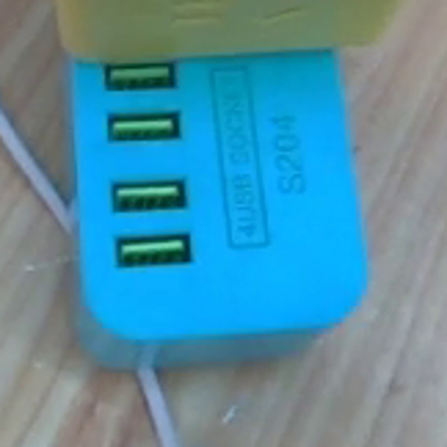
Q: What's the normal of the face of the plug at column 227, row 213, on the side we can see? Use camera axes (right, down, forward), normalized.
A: x=0.12, y=-0.21, z=-0.97
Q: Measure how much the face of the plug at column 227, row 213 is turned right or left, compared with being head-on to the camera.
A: Right by 7 deg
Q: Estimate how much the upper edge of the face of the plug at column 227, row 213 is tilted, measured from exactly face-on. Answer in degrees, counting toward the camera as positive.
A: -13
